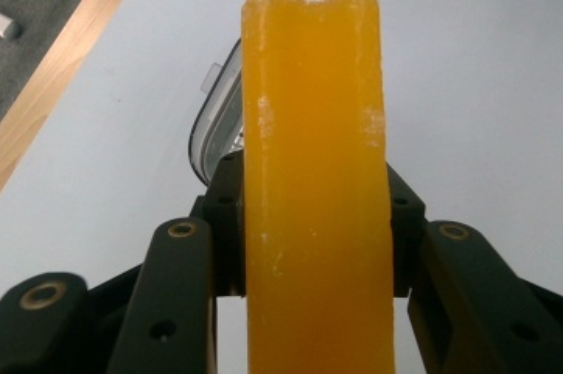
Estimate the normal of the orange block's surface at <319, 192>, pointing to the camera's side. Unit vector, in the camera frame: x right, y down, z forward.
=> x=0.04, y=-0.06, z=-1.00
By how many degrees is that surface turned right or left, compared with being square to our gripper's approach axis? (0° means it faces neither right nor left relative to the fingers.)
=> Right by 2 degrees
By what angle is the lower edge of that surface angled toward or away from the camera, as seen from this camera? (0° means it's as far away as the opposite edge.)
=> Toward by 3 degrees
